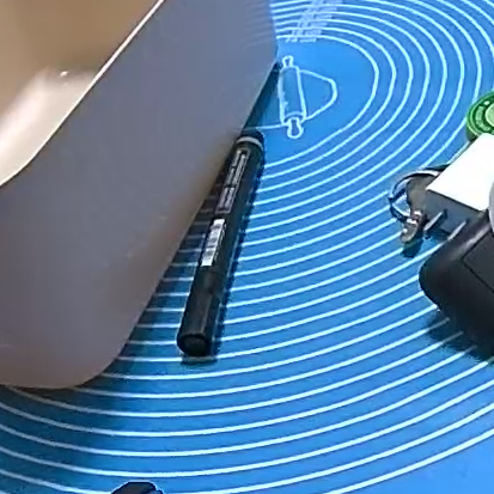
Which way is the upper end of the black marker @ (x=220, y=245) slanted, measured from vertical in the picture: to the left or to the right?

Right

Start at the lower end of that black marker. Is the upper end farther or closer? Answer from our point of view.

Farther

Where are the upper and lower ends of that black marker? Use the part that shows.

(x=251, y=131) and (x=193, y=360)

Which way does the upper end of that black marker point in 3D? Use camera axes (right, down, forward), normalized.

x=0.16, y=-0.71, z=0.69

